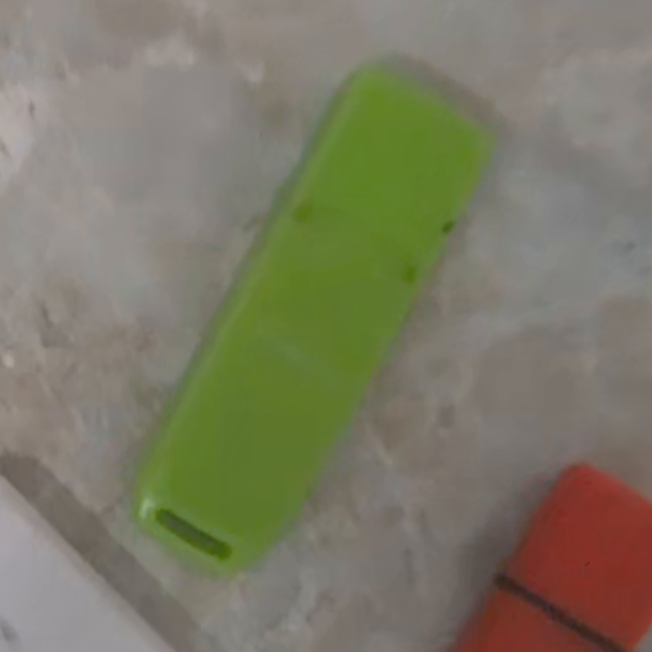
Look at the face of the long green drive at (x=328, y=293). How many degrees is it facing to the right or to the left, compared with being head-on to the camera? to the right by 18 degrees
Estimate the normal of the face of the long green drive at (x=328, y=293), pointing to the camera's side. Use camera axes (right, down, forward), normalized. [0.31, 0.05, -0.95]
